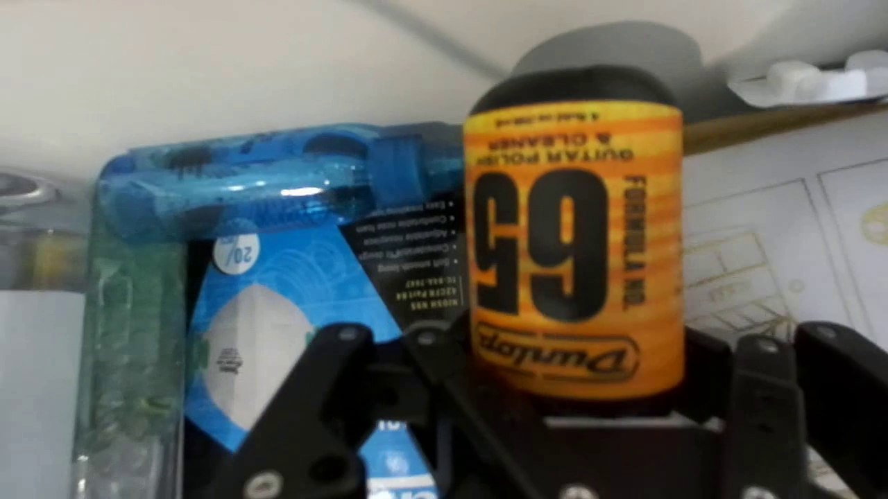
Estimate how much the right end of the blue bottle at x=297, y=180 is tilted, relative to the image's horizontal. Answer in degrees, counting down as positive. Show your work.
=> Ends: right x=462, y=157; left x=99, y=207
Result: -8
